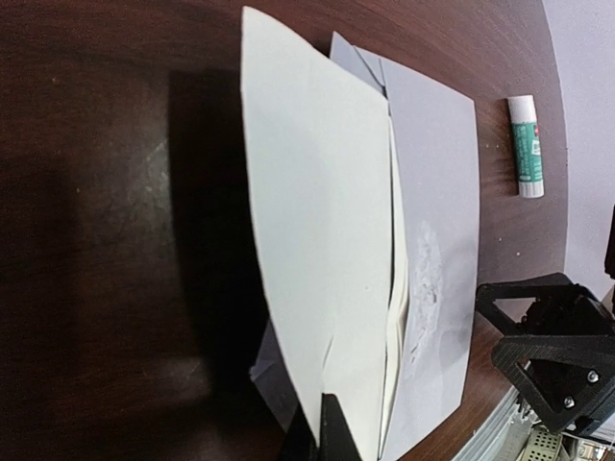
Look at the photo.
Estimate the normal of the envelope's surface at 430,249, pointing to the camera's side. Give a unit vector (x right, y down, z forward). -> [0.61, 0.06, -0.79]
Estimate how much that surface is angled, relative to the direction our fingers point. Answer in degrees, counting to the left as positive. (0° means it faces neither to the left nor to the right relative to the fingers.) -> -41
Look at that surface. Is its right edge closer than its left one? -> no
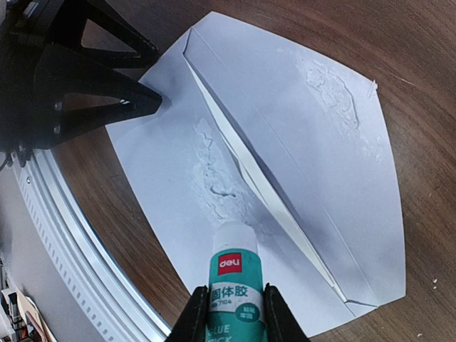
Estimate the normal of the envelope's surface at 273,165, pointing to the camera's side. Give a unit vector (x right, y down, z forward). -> [-0.40, 0.07, -0.92]
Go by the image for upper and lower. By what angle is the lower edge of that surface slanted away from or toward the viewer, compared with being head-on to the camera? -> 3° away
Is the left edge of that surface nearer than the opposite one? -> no
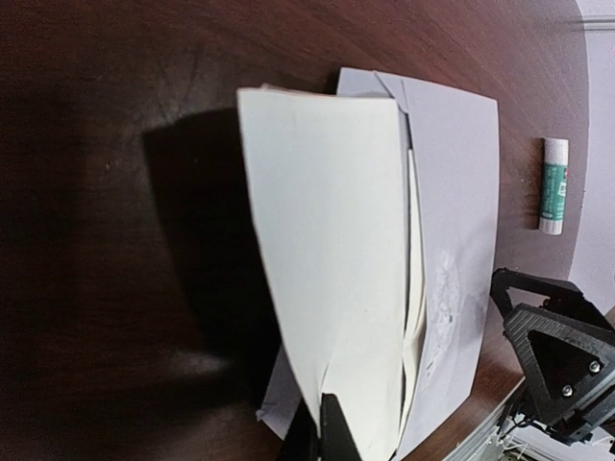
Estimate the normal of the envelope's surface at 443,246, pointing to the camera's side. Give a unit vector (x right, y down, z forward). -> [0.59, 0.16, -0.79]
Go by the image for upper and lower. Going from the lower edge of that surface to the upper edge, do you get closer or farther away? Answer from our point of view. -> closer
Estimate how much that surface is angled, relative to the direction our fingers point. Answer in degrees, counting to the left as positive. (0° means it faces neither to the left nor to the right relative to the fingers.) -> -39
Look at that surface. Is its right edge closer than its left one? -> no
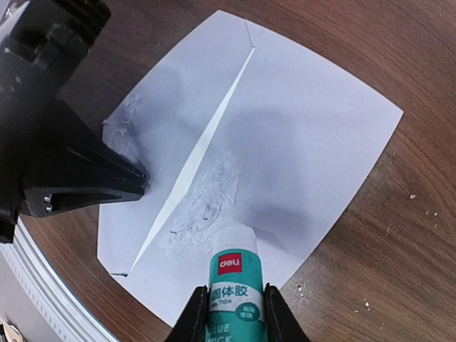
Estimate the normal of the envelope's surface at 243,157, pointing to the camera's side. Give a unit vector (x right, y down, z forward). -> [-0.28, 0.07, -0.96]
